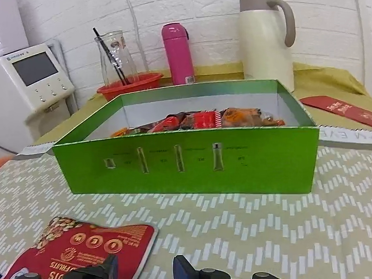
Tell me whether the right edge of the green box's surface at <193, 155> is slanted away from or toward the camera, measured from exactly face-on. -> toward
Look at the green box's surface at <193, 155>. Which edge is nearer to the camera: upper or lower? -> upper
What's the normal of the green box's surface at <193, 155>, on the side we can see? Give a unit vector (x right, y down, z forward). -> (-0.17, 0.44, -0.88)
